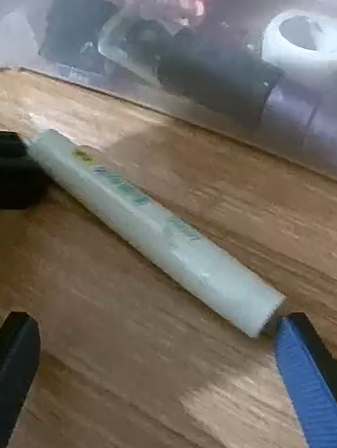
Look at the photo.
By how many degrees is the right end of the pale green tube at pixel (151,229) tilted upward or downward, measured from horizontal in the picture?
38 degrees downward

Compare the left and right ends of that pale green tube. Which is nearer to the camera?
the right end

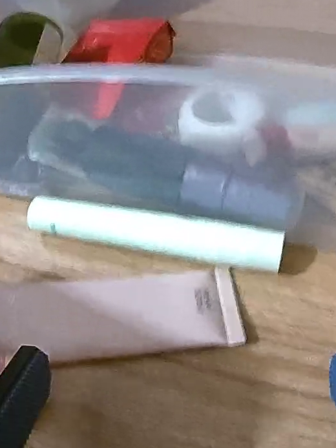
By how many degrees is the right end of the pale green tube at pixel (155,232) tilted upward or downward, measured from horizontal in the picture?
10 degrees downward

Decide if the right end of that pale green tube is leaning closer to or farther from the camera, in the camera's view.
closer to the camera

